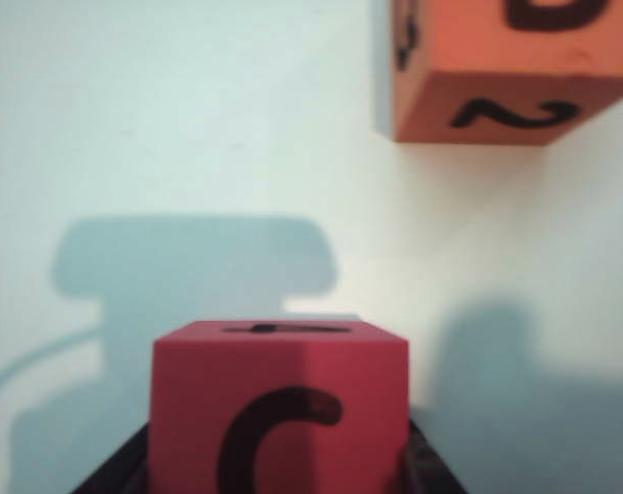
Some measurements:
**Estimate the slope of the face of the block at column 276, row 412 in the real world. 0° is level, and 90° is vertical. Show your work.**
Normal (right, down, forward): [0.09, -0.11, -0.99]
Up: [0.00, -0.07, -1.00]
Result: 5 deg

